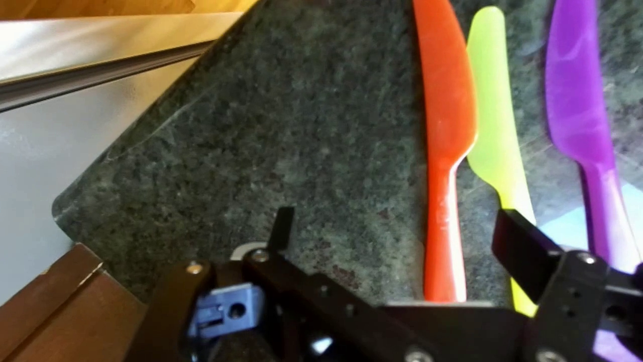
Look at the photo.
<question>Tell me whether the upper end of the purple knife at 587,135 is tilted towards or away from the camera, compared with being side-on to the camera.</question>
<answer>towards the camera</answer>
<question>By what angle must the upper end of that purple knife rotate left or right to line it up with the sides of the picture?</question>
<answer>turn it 13° right</answer>
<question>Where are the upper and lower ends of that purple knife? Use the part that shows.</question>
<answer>556,0 and 619,273</answer>
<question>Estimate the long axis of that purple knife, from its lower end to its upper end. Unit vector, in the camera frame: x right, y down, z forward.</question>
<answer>(-0.43, -0.85, -0.31)</answer>
